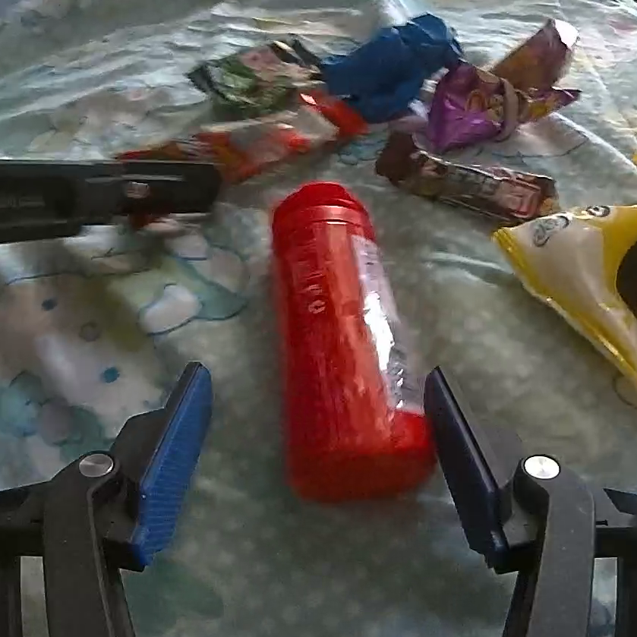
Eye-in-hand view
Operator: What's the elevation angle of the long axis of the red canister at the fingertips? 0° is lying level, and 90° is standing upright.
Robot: 0 deg
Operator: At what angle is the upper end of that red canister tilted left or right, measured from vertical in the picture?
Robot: 10 deg left
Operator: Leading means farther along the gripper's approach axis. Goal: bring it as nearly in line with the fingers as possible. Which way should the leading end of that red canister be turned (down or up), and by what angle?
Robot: turn it 31 deg down
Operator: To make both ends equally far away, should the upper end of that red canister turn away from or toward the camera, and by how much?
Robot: turn it 38 deg toward the camera
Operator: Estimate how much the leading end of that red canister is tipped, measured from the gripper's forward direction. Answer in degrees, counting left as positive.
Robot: 8
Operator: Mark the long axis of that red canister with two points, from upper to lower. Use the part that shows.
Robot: [312, 182] and [366, 498]
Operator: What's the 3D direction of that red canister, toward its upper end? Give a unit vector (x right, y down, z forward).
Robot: [-0.11, -0.80, 0.59]
